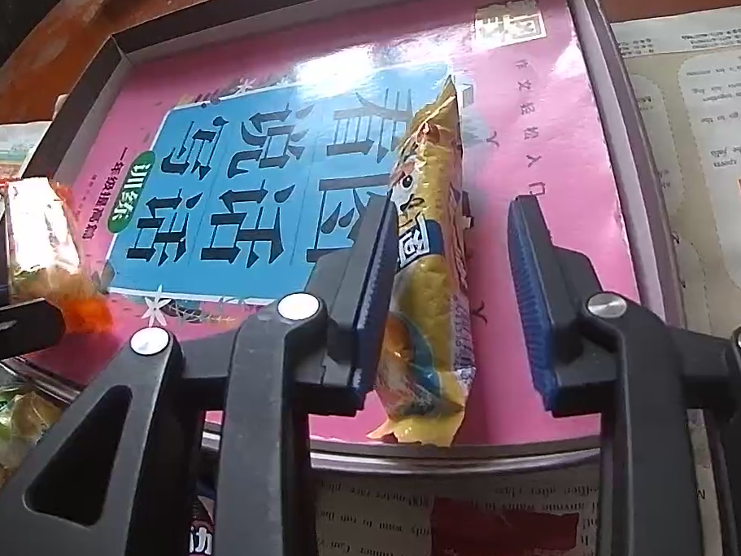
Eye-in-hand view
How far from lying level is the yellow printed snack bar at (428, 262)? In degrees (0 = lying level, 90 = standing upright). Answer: 0°.
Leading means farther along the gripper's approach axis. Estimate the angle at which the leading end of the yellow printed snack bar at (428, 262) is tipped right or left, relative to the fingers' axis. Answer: Left by 2°.
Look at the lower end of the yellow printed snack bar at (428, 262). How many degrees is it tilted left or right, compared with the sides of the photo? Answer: 0°.
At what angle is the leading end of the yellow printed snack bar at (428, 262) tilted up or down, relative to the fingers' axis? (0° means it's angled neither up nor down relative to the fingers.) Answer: Up by 28°.
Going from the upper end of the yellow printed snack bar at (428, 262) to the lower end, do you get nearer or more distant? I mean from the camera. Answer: Nearer.
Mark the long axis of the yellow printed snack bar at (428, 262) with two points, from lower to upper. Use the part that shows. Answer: (428, 444) and (430, 78)
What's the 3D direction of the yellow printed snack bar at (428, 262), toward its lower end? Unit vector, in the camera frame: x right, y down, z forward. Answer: x=-0.07, y=0.91, z=-0.41
